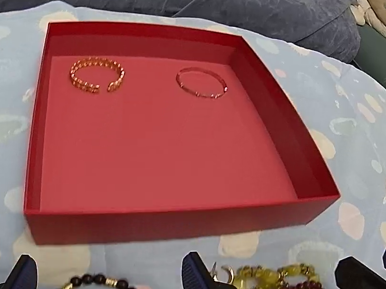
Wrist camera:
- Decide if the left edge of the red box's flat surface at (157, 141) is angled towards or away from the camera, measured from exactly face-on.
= towards
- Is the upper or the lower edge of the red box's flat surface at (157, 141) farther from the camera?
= upper
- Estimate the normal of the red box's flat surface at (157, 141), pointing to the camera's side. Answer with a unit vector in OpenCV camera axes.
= x=0.30, y=-0.64, z=-0.71
